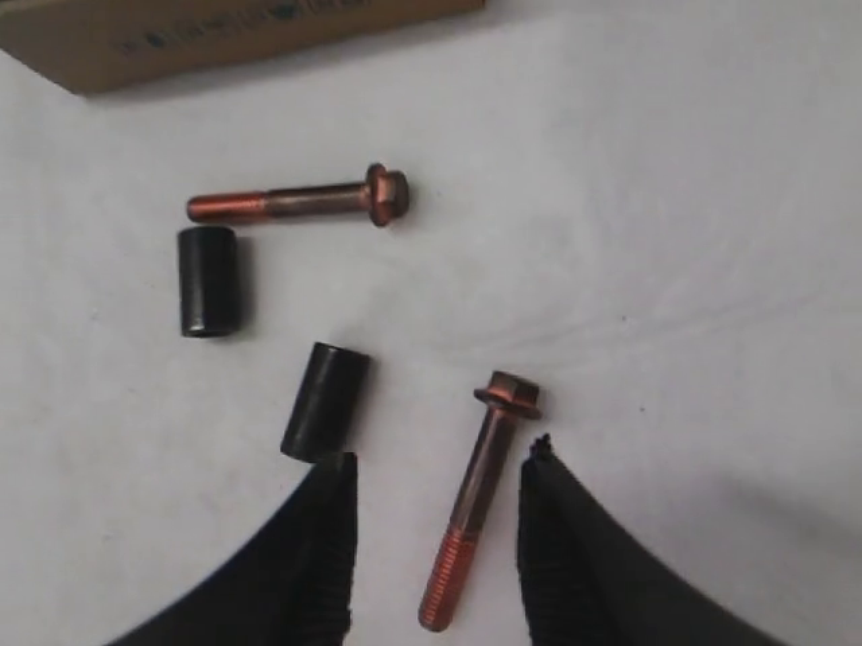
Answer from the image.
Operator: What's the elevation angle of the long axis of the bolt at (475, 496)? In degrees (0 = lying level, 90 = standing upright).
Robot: 4°
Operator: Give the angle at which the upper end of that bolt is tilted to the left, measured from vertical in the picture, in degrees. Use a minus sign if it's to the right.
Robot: -19
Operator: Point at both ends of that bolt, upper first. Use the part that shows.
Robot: (517, 377) and (428, 629)
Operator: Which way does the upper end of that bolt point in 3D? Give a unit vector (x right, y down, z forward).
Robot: (0.34, -0.94, 0.02)
